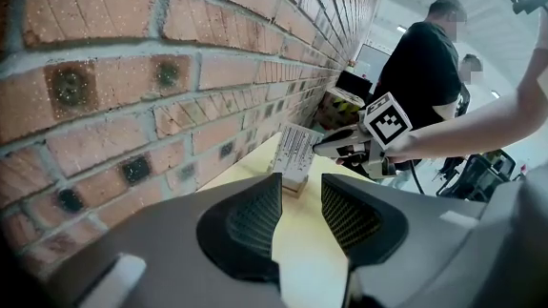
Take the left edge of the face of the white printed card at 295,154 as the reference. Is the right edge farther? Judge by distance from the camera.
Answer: nope
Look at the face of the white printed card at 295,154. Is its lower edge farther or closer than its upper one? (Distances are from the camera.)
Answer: farther
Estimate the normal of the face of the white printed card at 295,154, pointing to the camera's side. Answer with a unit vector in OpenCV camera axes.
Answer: x=-0.28, y=0.44, z=-0.85
